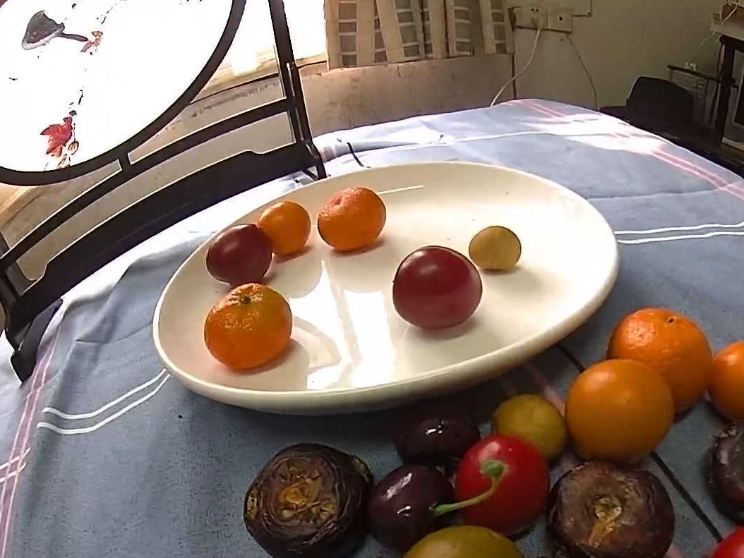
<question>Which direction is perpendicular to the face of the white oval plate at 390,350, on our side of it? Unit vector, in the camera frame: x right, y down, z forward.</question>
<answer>x=-0.20, y=-0.84, z=-0.51</answer>
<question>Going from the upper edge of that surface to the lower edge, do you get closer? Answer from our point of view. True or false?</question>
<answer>True</answer>
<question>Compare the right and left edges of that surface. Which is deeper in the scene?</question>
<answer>Left</answer>
